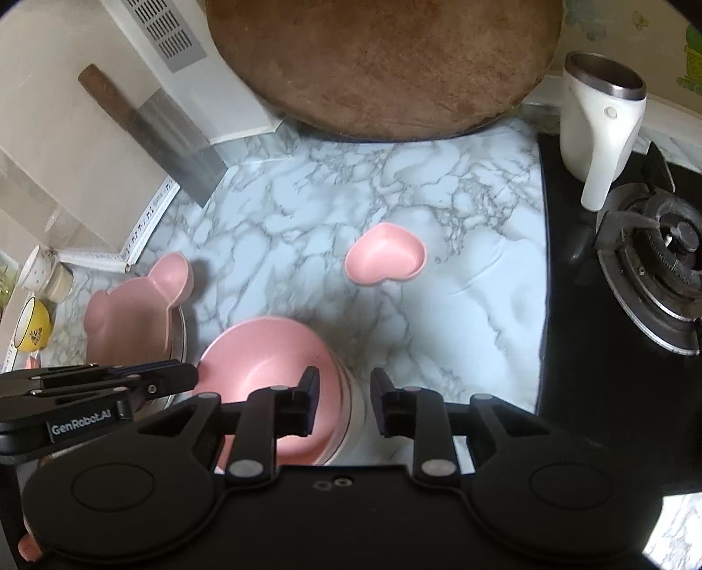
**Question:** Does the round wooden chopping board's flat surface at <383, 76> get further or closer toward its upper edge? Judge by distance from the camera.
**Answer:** closer

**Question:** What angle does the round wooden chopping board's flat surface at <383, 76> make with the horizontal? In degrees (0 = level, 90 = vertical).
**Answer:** 87 degrees

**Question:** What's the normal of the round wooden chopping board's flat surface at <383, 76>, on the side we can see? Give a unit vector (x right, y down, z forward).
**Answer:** [-0.17, 0.90, -0.40]

